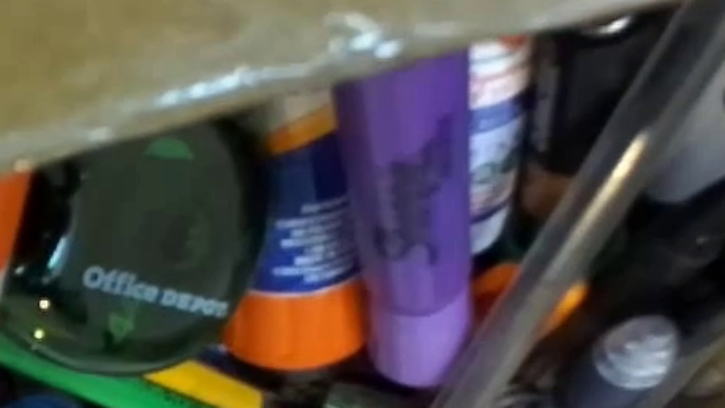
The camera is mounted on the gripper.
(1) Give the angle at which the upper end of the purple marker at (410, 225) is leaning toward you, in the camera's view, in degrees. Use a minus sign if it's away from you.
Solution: 57
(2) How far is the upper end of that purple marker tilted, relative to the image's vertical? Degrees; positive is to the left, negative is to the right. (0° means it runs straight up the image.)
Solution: 7
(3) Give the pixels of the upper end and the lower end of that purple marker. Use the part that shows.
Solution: (391, 63) and (430, 386)
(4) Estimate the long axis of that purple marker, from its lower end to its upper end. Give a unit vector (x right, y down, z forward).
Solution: (-0.10, -0.58, -0.81)
